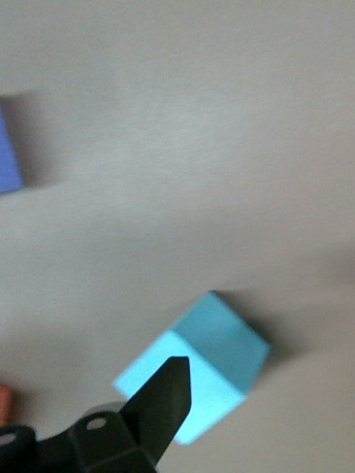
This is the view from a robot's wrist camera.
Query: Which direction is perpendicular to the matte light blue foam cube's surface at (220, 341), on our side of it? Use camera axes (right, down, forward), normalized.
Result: [0.57, -0.65, -0.51]
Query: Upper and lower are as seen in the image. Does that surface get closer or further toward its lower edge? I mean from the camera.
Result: closer
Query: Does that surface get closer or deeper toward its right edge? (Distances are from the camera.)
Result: deeper
